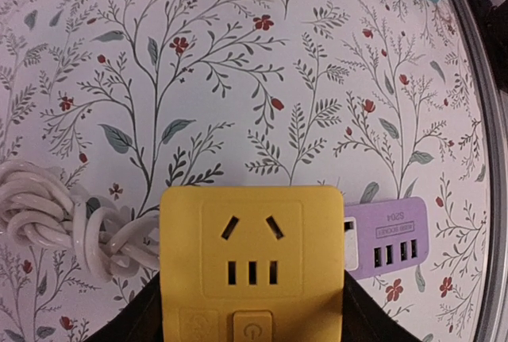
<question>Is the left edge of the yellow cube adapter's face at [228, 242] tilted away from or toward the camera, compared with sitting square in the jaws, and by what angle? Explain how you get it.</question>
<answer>Normal (right, down, forward): [0.04, -0.16, -0.99]
Line between the fingertips: [1.00, 0.00, 0.01]
Result: Toward by 2°.</answer>
